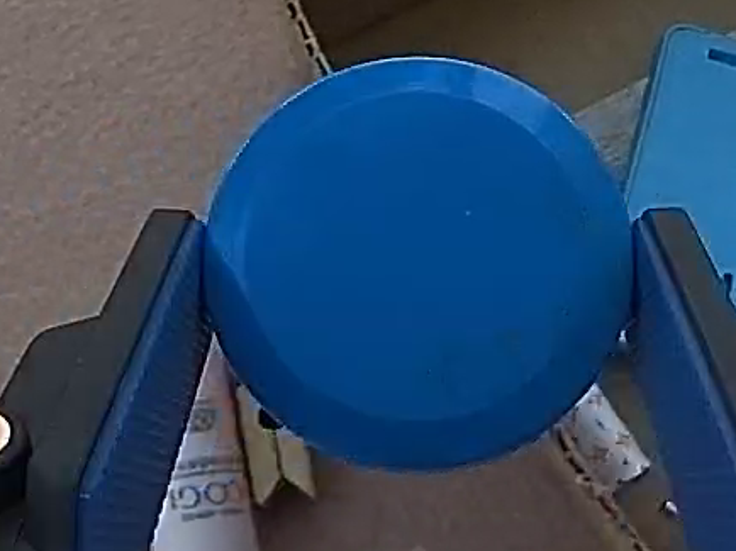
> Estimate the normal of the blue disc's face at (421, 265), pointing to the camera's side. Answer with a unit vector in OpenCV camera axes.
x=-0.07, y=-0.04, z=-1.00
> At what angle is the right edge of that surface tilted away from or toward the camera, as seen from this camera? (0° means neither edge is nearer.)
toward the camera by 1°
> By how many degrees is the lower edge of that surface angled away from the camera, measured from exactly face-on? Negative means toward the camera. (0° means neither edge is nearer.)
-3
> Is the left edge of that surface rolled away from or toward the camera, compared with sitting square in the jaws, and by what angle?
away from the camera by 2°
